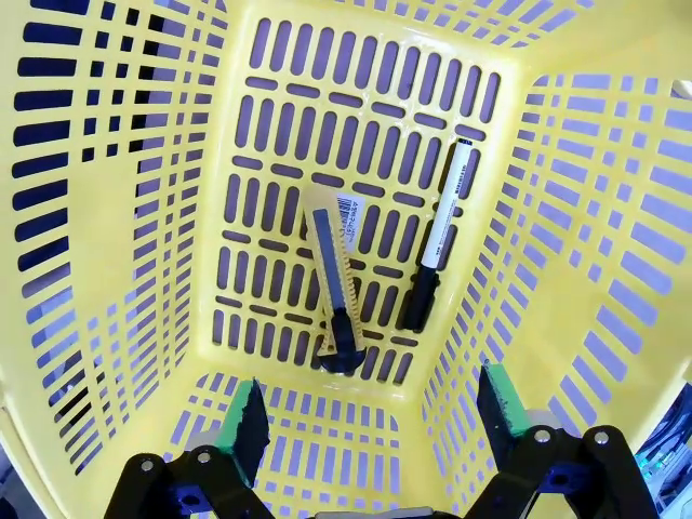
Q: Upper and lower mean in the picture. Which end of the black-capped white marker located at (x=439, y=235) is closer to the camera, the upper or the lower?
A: upper
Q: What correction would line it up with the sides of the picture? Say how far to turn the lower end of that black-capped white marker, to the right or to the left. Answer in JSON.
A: {"turn": "right", "degrees": 16}
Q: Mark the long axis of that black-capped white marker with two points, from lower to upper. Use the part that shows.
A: (x=411, y=330) and (x=464, y=139)
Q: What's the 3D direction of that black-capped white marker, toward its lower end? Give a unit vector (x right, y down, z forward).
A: x=-0.20, y=0.92, z=0.34
